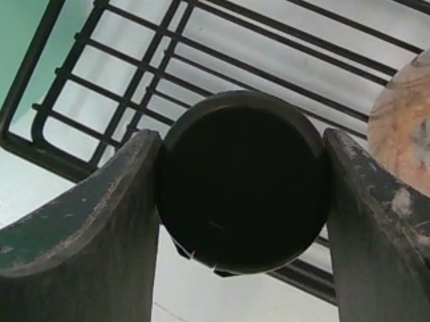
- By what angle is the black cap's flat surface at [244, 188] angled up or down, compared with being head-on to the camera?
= Down by 12°.
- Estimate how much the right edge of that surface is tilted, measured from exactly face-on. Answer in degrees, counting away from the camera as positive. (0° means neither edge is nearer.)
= -2
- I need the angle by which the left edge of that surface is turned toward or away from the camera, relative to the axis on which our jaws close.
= Away by 2°.
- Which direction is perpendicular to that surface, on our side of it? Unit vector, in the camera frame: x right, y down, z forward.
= (-0.09, 0.16, -0.98)
